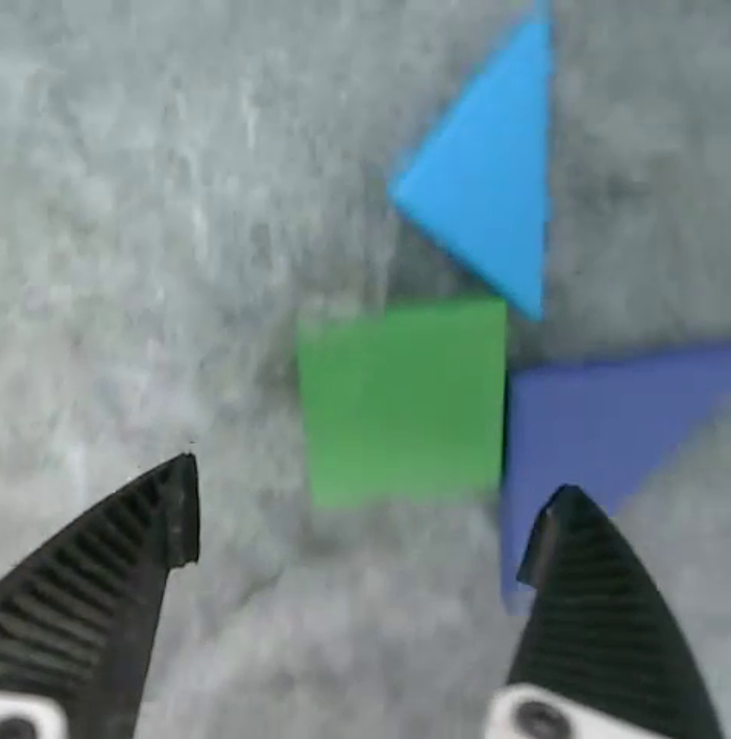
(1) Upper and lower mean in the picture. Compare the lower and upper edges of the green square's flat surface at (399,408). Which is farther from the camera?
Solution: Lower
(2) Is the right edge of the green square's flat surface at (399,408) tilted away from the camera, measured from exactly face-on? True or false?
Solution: True
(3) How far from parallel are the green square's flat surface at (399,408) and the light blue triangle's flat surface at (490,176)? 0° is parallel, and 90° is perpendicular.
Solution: 2 deg
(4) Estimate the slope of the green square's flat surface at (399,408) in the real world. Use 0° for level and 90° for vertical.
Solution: 2 deg
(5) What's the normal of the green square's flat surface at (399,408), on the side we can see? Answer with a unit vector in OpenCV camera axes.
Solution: [0.15, 0.38, -0.91]
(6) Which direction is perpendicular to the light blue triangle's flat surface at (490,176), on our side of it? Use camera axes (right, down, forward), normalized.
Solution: [0.17, 0.36, -0.92]
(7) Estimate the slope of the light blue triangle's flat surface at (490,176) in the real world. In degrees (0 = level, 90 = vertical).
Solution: 1 deg
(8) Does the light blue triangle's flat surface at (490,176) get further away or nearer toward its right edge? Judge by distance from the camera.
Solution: Further away
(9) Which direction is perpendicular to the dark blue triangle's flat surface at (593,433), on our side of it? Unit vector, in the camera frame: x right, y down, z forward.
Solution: [0.19, 0.37, -0.91]
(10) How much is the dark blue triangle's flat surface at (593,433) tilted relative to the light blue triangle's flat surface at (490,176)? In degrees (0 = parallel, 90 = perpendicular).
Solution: 1 deg
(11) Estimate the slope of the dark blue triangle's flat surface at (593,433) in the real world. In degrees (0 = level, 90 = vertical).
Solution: 1 deg
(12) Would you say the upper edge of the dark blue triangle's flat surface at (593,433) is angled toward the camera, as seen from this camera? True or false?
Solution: True
